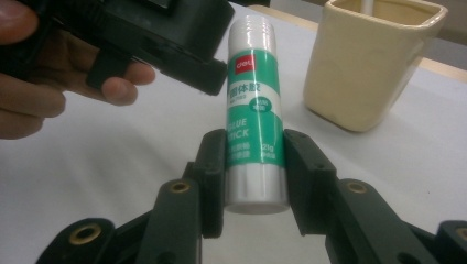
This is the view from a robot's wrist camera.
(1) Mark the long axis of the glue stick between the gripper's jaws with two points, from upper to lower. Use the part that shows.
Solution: 251,15 and 256,214
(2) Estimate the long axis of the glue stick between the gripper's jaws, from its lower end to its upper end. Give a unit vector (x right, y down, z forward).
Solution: x=0.02, y=-0.89, z=0.45
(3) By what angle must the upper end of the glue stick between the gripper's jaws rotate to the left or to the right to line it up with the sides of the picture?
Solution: turn it to the right by 1 degree
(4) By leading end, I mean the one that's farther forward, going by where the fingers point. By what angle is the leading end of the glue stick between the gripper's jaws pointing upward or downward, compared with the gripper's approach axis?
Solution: upward by 46 degrees
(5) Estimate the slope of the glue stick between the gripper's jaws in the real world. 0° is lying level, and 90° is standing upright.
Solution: 19 degrees
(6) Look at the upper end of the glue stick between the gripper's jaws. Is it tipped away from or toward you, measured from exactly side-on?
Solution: away from me
